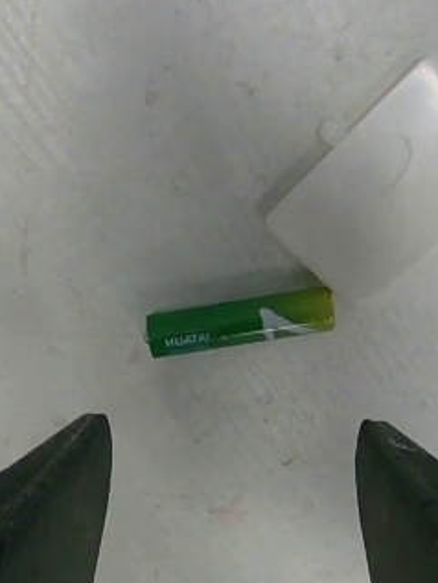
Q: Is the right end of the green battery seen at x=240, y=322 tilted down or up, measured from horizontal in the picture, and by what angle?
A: Up by 9°.
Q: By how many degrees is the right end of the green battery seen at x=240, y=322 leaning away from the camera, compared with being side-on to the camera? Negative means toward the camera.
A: -1
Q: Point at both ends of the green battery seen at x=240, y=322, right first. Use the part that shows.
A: x=334, y=308 and x=145, y=337
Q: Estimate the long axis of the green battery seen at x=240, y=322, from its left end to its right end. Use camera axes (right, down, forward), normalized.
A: [0.99, -0.15, -0.04]
